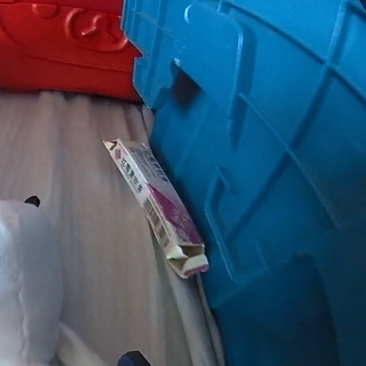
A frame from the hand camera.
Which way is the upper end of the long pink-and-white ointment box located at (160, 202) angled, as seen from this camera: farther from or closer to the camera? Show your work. Ends: upper (117, 132); lower (196, 276)
Axis, lower to upper (right, down, forward): x=-0.48, y=-0.72, z=0.51
Result: Farther.
